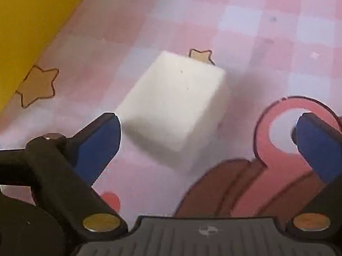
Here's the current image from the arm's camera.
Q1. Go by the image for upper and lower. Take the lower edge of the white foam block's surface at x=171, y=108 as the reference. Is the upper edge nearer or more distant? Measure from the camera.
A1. more distant

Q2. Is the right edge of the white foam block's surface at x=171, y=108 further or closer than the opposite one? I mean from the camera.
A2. closer

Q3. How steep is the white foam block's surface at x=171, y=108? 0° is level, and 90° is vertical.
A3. 2 degrees

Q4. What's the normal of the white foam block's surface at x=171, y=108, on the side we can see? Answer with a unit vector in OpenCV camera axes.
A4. x=-0.18, y=-0.48, z=-0.86

